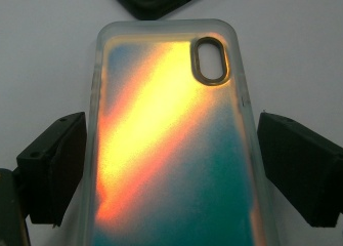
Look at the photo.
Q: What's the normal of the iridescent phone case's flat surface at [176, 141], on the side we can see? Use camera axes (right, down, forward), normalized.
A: x=0.09, y=-0.39, z=-0.92
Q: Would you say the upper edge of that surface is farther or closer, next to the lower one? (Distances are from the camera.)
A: Farther
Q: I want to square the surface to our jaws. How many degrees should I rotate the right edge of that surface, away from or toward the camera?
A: 0 degrees
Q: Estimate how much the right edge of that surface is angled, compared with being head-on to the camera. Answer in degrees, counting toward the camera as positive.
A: -7
